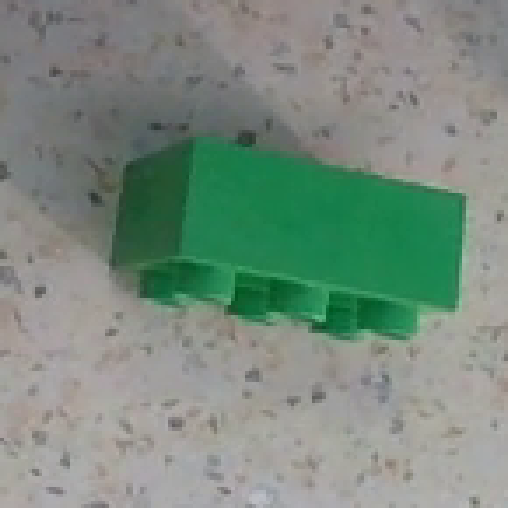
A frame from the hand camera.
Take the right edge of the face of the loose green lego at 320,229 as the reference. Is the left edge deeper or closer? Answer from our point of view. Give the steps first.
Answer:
Normal (right, down, forward): x=0.41, y=-0.08, z=-0.91
Result: Closer.
